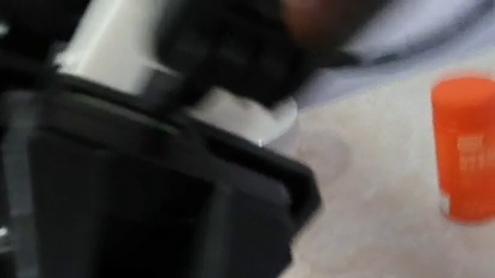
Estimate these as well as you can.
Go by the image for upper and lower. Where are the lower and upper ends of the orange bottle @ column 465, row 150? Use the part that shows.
column 471, row 223 and column 457, row 78
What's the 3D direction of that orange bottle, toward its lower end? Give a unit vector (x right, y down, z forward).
[0.27, 0.88, 0.39]
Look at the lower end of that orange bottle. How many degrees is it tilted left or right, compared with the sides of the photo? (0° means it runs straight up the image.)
6 deg right.
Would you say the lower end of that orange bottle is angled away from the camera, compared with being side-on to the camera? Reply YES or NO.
YES
